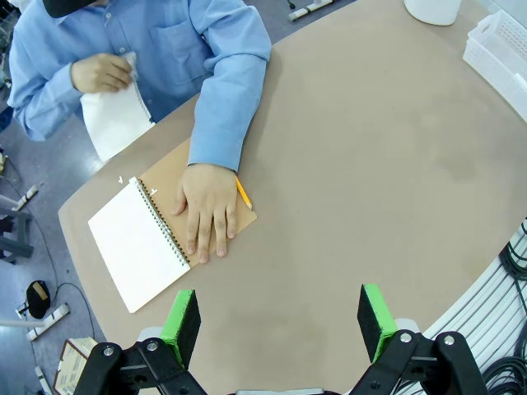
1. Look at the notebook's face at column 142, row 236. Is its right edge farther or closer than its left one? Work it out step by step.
Normal (right, down, forward): (-0.17, -0.30, -0.94)
Result: closer
